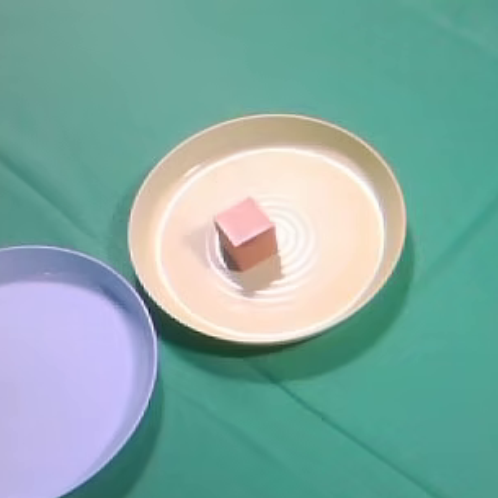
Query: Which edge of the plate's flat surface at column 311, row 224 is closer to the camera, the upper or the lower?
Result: Lower.
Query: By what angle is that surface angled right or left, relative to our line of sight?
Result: Left by 6 degrees.
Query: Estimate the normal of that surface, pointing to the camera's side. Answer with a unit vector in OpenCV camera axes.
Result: [-0.14, -0.56, -0.81]
